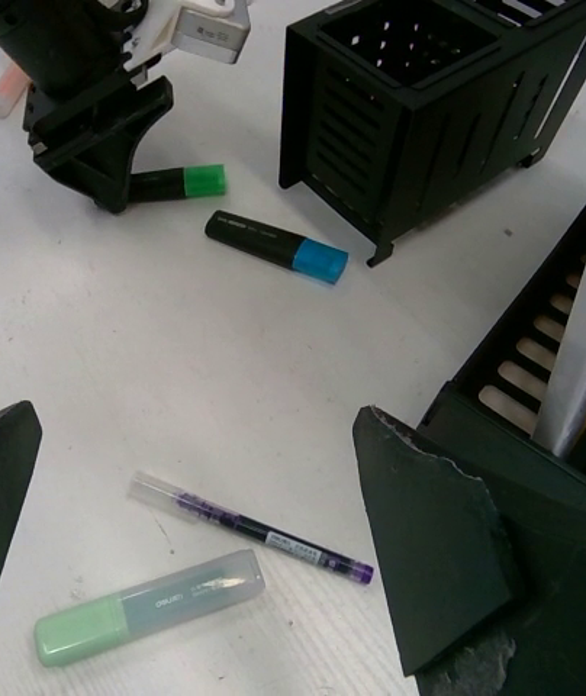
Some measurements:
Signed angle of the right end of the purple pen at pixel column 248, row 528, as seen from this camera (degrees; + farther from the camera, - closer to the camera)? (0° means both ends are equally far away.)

-8

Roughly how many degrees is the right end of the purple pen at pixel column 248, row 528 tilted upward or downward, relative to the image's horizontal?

21 degrees downward

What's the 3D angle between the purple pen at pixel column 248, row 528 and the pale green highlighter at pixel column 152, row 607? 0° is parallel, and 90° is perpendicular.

42 degrees

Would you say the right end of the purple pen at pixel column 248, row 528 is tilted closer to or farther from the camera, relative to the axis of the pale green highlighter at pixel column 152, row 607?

Closer to the camera

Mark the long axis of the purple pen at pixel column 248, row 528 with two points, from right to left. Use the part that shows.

column 373, row 576 and column 131, row 482

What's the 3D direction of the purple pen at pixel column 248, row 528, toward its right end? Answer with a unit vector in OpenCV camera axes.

x=0.95, y=0.28, z=-0.16

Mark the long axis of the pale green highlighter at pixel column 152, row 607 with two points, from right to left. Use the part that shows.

column 260, row 569 and column 35, row 647

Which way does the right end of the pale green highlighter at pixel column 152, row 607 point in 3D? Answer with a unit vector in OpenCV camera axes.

x=0.91, y=-0.24, z=0.34

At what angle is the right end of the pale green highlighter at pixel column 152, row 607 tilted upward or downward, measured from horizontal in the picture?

19 degrees upward

